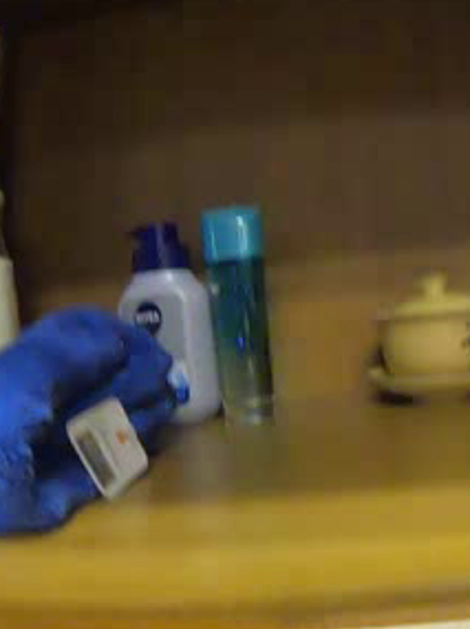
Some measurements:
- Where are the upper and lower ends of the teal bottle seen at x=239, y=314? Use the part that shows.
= x=231, y=207 and x=251, y=421
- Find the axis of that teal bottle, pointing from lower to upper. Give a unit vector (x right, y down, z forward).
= x=-0.09, y=-0.99, z=-0.07
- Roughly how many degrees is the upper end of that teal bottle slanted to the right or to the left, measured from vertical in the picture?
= 5 degrees to the left
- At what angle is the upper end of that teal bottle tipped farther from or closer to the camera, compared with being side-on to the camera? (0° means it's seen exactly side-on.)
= 4 degrees closer to the camera
